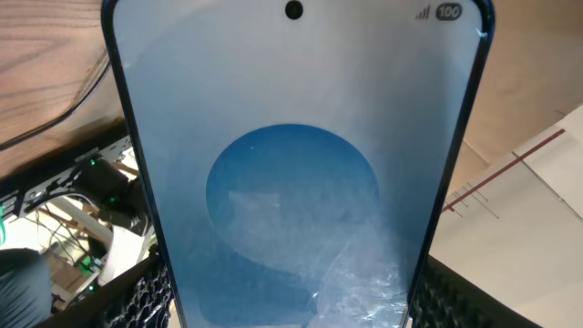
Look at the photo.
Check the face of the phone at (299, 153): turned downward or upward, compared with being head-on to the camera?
downward
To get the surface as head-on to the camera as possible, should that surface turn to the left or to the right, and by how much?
turn it 1 deg to the right
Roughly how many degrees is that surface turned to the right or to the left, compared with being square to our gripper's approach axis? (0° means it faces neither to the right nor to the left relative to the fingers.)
1 deg to the left
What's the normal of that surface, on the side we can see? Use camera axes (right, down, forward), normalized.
(-0.03, 0.43, -0.90)
